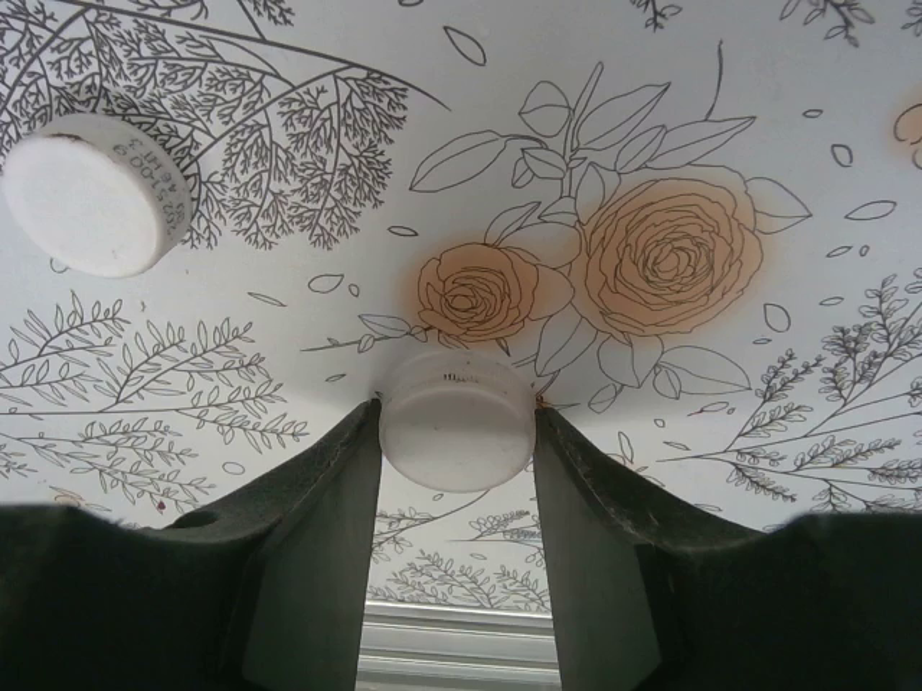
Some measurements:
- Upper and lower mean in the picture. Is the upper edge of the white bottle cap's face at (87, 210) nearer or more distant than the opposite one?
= Nearer.
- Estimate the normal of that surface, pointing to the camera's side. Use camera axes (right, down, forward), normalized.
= x=-0.03, y=0.61, z=-0.79
